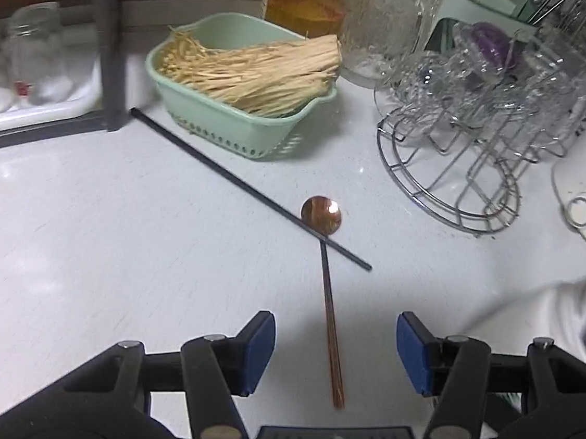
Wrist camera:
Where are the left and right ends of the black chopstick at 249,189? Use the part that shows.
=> 130,109 and 371,269
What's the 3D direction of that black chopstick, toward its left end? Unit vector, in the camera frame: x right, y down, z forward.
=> (-0.82, -0.54, 0.16)
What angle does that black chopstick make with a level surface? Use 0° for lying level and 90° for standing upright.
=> 0 degrees
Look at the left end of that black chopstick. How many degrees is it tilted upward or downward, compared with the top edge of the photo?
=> 34 degrees up
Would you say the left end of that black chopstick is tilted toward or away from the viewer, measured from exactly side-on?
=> away
